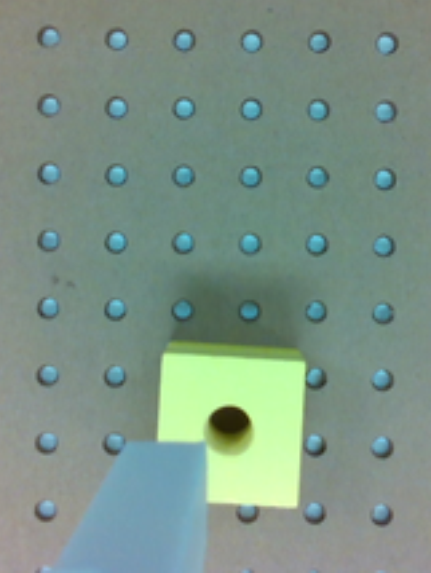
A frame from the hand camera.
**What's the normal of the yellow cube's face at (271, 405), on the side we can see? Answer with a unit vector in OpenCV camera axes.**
[-0.05, 0.06, -1.00]

